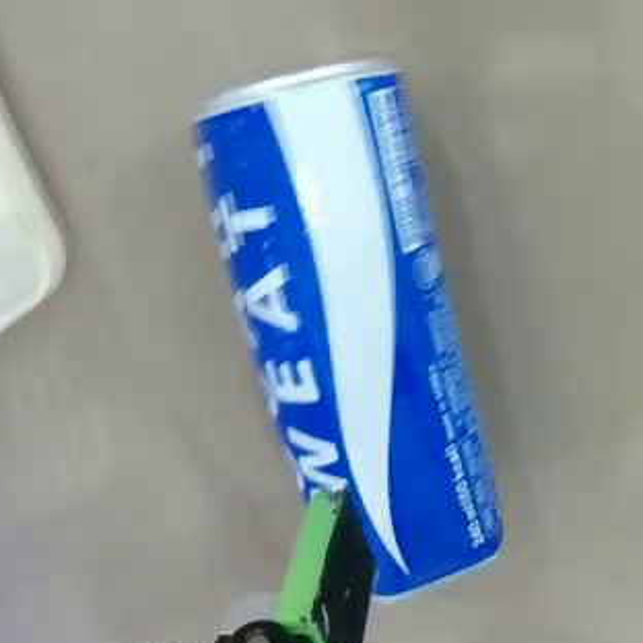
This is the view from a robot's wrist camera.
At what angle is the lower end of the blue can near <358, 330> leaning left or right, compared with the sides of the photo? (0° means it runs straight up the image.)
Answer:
right by 18°
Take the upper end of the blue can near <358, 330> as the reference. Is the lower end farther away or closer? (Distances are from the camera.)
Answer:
farther away
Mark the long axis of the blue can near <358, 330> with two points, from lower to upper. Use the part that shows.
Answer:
<445, 578> and <285, 76>
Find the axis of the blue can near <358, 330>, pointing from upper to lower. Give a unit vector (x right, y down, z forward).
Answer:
(0.30, 0.92, 0.23)
